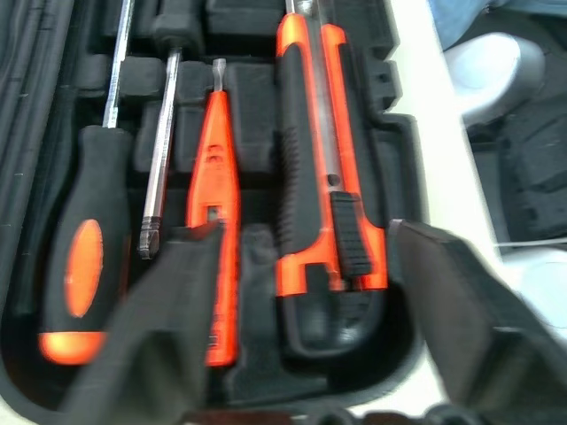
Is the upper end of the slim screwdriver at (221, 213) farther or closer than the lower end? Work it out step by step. Ends: upper (210, 59); lower (233, 364)
Axis, lower to upper (right, down, forward): x=-0.13, y=-0.93, z=0.33
Result: farther
